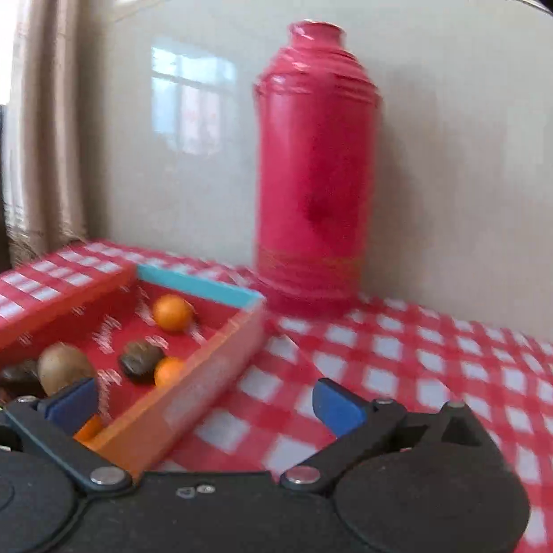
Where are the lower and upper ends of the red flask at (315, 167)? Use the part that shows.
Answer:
(303, 316) and (312, 21)
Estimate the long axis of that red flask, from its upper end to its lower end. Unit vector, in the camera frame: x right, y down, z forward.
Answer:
x=-0.06, y=0.92, z=0.38
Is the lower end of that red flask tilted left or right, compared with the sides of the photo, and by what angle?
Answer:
2 degrees left.
